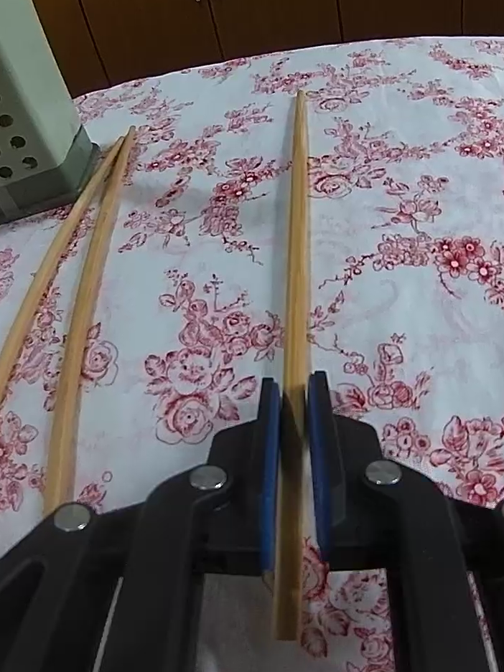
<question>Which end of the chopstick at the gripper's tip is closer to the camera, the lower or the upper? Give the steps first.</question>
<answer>Ends: lower column 287, row 640; upper column 302, row 90
Axis, upper to lower (right, down, forward): (-0.08, 0.84, -0.53)
Result: The lower end.</answer>
